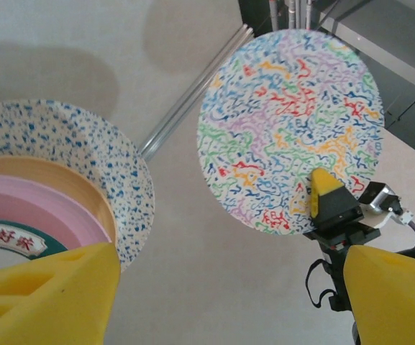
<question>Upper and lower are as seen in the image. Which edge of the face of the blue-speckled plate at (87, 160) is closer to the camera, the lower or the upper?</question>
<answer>Upper</answer>
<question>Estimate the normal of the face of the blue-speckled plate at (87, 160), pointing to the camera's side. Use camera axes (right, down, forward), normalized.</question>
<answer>(0.27, 0.18, -0.95)</answer>
